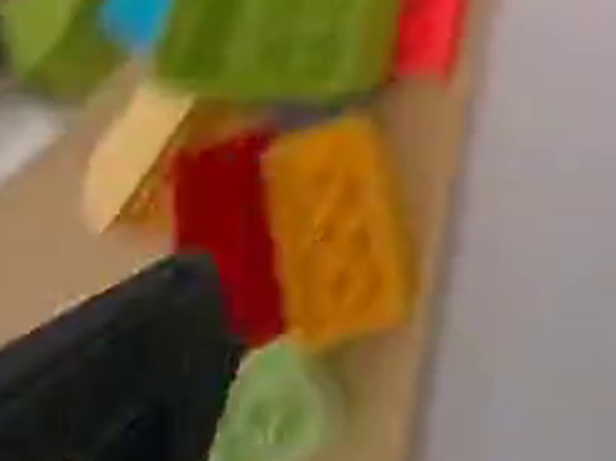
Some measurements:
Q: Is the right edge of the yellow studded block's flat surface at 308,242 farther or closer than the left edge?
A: closer
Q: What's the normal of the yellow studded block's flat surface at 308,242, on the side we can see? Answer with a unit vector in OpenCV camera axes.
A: [-0.38, -0.13, -0.92]
